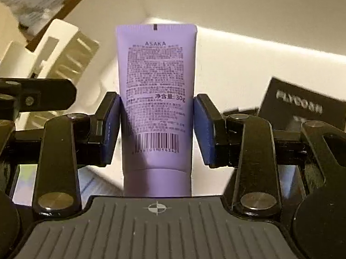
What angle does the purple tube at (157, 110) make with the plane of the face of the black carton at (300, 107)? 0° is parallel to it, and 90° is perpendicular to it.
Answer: 12 degrees
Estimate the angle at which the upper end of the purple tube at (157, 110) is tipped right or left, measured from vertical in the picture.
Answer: right by 2 degrees
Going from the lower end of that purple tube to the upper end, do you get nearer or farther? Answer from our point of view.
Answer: farther
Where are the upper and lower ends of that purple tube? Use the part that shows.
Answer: (161, 23) and (154, 197)
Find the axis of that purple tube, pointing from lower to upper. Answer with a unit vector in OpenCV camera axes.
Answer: x=0.02, y=-0.99, z=0.16
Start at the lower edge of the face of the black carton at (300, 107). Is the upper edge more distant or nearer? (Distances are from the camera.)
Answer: more distant
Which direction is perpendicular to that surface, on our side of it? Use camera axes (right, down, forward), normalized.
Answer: x=-0.06, y=-0.36, z=-0.93
